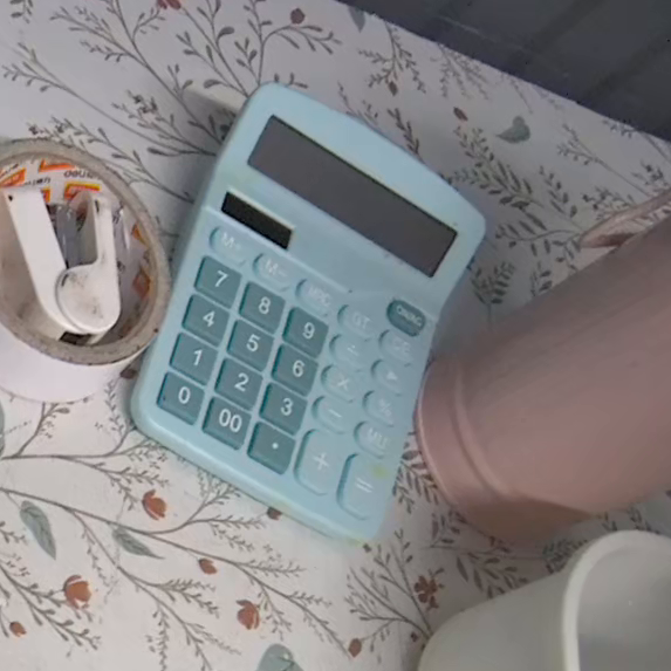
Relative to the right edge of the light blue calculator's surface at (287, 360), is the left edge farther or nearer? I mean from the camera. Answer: nearer
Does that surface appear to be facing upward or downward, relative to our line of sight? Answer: upward
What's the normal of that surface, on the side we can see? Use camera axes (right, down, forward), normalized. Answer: (0.68, -0.40, -0.62)
